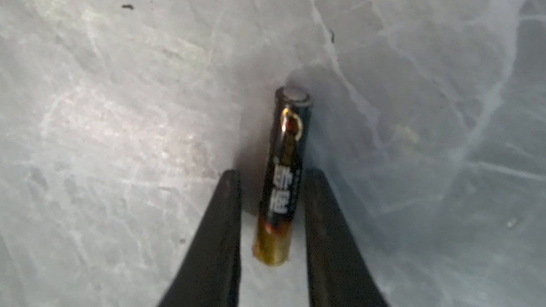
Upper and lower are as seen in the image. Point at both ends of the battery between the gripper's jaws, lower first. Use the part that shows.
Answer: (x=270, y=265) and (x=295, y=87)
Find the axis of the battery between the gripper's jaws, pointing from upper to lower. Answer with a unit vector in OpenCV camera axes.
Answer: x=-0.14, y=0.88, z=0.45
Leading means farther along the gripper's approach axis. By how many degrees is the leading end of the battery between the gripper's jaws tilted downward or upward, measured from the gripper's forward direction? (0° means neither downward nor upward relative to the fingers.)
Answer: Up by 66 deg.
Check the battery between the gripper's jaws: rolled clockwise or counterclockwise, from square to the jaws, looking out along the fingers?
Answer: CW.
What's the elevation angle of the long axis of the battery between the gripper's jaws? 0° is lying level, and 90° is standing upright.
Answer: 4 deg.
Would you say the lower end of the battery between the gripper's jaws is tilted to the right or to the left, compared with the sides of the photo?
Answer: Left.
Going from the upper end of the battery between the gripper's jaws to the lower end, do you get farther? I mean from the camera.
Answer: Yes.
